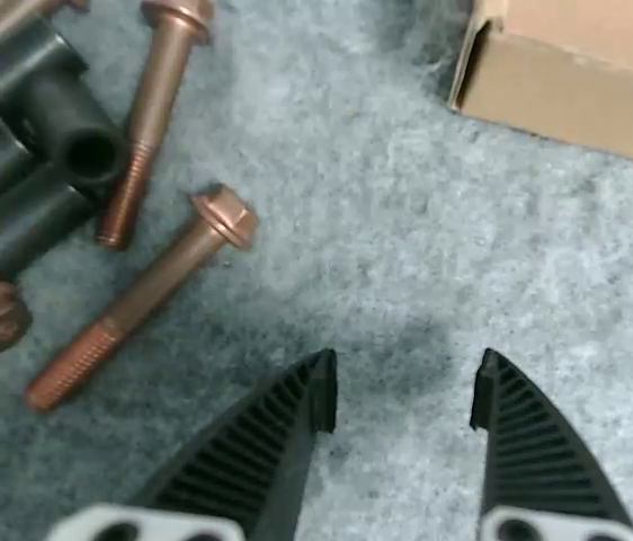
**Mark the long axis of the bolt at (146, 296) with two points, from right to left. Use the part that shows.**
(242, 201) and (33, 408)

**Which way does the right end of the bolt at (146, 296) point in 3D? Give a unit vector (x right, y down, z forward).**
x=0.70, y=-0.72, z=-0.01

